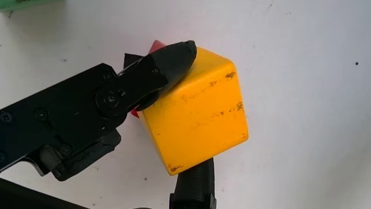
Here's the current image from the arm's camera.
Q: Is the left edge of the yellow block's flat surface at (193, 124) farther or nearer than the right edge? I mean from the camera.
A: nearer
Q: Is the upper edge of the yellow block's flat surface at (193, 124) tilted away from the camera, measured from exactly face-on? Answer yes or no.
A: no
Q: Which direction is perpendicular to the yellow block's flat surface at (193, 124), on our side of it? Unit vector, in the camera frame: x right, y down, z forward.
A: [0.48, 0.17, -0.86]
